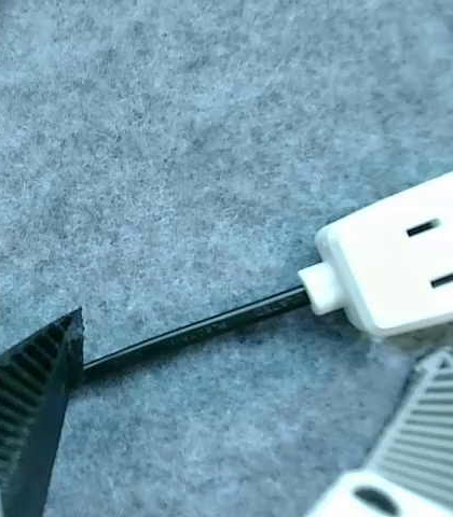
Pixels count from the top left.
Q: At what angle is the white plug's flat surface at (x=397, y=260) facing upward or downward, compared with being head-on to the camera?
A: 2 degrees upward
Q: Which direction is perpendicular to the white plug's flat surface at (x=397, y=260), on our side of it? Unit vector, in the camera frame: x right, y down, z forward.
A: x=0.02, y=-0.03, z=-1.00
